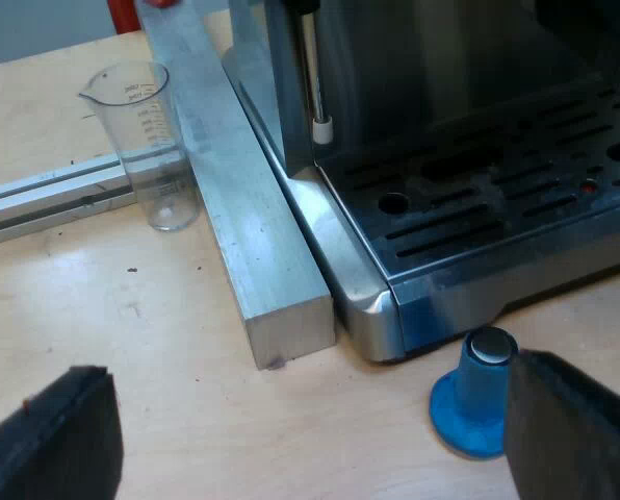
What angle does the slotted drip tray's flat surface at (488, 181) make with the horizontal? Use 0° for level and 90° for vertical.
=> 1 degree.
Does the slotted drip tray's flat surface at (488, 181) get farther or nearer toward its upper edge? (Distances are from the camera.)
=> Farther.
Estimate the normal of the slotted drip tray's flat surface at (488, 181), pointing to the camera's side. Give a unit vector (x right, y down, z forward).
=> [-0.08, -0.67, -0.74]
